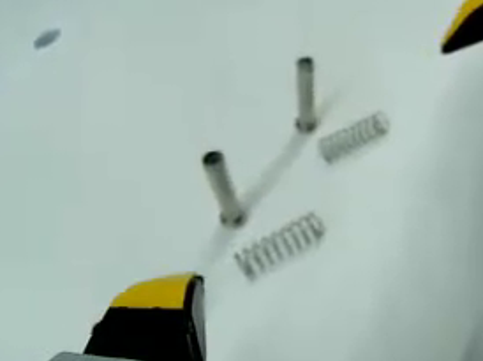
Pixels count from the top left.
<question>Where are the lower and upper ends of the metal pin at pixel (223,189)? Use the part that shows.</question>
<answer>(237,226) and (209,151)</answer>
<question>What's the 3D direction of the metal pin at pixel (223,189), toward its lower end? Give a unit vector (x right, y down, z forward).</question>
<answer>x=0.16, y=0.58, z=0.80</answer>
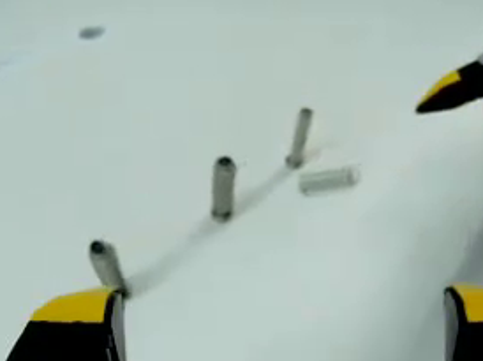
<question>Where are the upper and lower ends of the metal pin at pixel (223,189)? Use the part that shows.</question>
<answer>(226,157) and (221,221)</answer>
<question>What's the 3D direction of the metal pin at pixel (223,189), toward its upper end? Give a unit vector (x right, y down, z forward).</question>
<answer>x=0.08, y=-0.67, z=-0.73</answer>
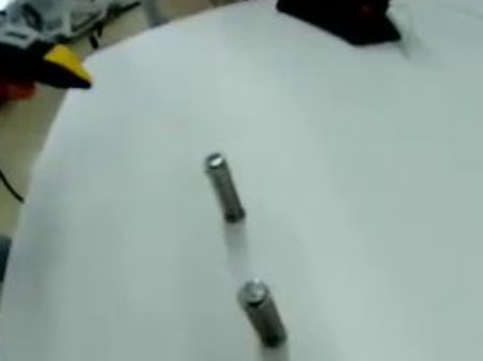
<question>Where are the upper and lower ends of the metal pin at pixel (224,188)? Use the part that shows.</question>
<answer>(211,154) and (237,222)</answer>
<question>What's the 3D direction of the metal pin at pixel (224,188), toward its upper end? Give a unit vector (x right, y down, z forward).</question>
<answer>x=-0.23, y=-0.70, z=-0.67</answer>
